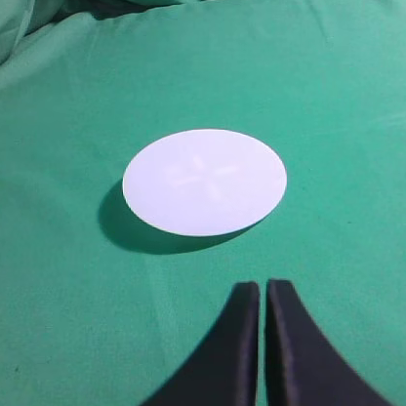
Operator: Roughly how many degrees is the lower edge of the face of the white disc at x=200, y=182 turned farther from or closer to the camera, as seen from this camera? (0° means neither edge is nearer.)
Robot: Closer to the camera by 49 degrees
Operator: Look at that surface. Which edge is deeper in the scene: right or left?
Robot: The left edge
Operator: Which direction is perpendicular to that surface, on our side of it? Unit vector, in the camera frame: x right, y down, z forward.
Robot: x=-0.10, y=-0.72, z=-0.68
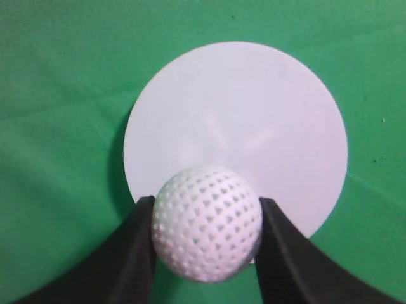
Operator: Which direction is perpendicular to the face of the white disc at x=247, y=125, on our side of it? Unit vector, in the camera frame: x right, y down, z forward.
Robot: x=-0.11, y=0.12, z=-0.99
